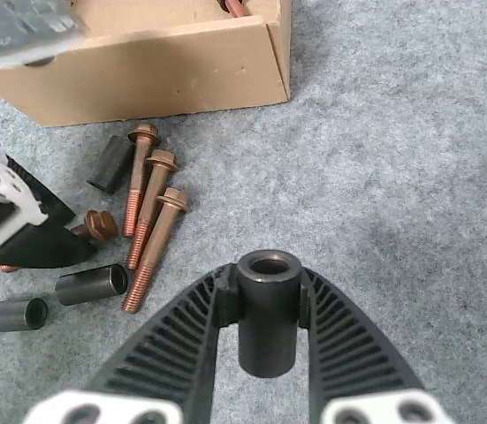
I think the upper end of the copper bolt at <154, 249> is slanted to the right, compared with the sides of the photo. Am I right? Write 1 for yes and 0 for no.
1

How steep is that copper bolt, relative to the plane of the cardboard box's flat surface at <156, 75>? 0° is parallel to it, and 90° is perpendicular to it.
70°.

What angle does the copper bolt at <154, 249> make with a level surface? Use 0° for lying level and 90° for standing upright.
6°.

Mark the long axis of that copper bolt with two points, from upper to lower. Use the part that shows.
<178, 190> and <128, 313>

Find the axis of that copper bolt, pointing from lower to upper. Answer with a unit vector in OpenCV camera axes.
x=0.33, y=-0.93, z=0.16

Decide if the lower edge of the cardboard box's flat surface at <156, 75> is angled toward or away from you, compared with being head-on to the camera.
Away.

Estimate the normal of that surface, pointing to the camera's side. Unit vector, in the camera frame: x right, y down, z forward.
x=-0.06, y=0.93, z=-0.36

